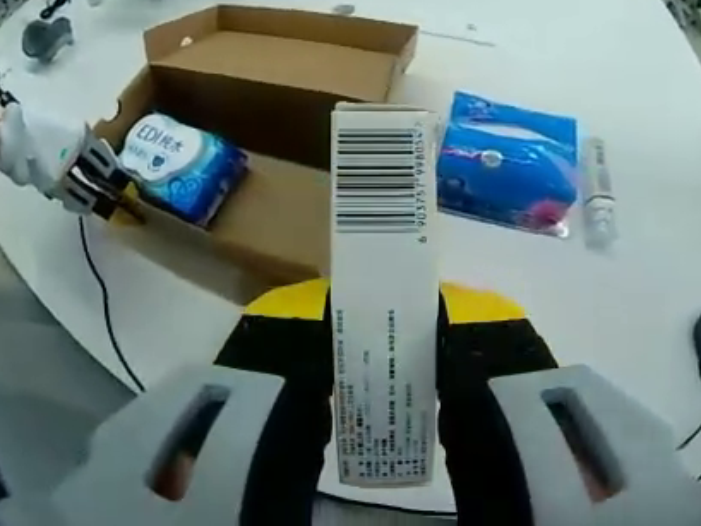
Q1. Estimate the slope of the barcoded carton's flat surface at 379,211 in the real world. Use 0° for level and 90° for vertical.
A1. 25°

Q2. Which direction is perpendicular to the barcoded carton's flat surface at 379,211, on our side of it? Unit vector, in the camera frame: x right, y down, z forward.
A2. [-0.04, 0.09, -1.00]

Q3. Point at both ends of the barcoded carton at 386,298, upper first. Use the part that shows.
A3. 378,103 and 392,485

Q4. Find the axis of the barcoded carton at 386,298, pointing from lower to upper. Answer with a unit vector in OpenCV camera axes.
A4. [-0.02, -1.00, -0.03]

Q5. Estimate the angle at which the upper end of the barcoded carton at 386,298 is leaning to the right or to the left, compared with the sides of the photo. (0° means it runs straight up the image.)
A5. left by 2°

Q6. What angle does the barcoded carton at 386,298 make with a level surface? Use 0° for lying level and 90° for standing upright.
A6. 22°

